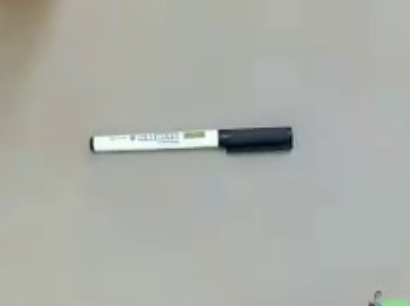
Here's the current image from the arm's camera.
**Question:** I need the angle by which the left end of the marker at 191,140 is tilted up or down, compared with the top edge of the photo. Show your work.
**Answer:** Ends: left 91,143; right 292,138
Result: 1 degree down.

